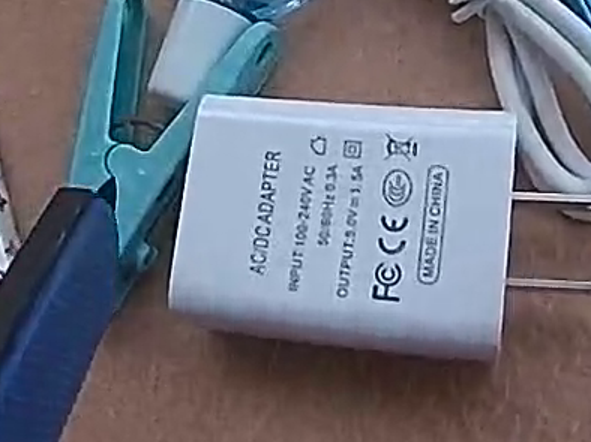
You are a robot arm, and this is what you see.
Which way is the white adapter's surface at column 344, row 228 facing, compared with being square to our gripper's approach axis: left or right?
Left.
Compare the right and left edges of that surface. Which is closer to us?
The right edge.
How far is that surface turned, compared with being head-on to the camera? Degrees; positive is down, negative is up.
-9
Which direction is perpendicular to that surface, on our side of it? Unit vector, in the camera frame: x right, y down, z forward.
[-0.19, -0.17, -0.97]
